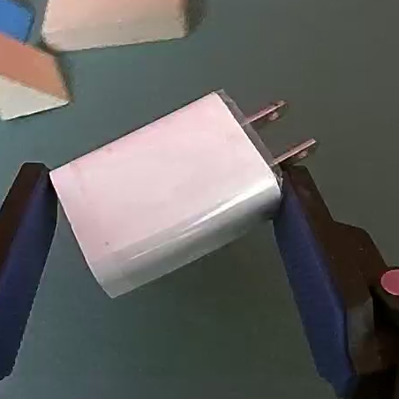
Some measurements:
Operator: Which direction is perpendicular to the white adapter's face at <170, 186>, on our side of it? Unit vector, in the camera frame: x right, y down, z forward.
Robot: [-0.08, -0.38, -0.92]
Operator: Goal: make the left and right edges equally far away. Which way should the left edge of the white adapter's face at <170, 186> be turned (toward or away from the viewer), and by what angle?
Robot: Turn it toward the viewer by 8°.
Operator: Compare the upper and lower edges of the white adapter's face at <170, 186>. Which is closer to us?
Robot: Lower.
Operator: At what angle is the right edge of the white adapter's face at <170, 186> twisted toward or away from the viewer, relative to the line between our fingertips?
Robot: Toward by 8°.
